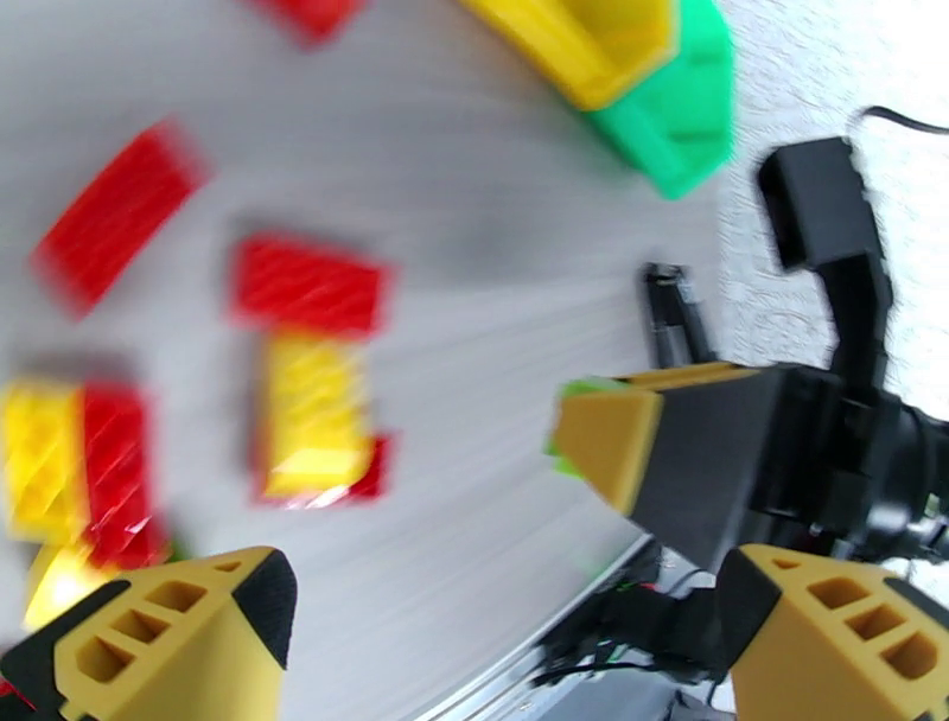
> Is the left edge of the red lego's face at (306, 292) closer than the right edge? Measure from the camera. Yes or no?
Yes.
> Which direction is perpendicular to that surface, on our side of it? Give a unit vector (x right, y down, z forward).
[0.67, 0.05, -0.74]
